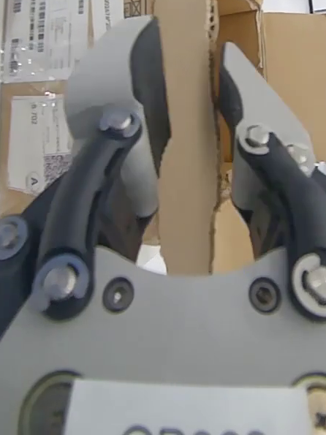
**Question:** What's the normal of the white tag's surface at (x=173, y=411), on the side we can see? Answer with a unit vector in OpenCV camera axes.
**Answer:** (-0.03, -0.53, -0.85)

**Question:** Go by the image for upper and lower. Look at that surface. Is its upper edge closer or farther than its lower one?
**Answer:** Farther

